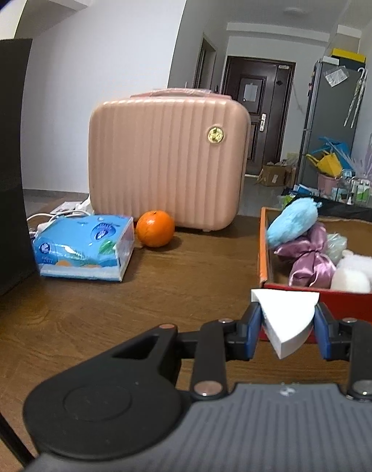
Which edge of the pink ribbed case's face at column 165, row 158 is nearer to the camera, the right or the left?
right
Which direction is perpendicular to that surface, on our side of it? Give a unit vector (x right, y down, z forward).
x=-0.26, y=0.39, z=-0.88
